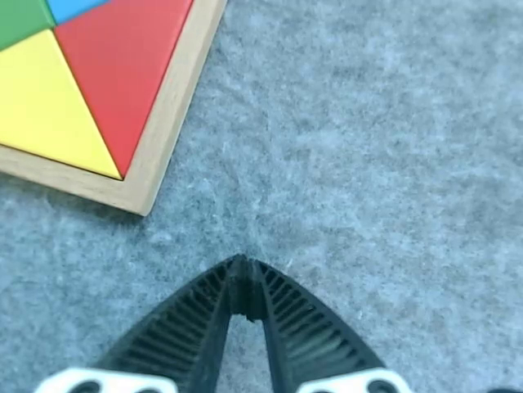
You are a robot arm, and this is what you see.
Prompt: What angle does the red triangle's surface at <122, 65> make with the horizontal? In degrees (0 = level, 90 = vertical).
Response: 1°.

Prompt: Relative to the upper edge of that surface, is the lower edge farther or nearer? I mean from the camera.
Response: Nearer.

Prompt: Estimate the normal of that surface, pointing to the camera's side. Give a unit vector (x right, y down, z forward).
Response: (-0.01, -0.17, -0.99)

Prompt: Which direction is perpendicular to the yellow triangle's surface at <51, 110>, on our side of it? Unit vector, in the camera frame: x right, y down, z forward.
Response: (-0.03, -0.17, -0.99)

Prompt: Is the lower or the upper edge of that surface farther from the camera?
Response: Upper.

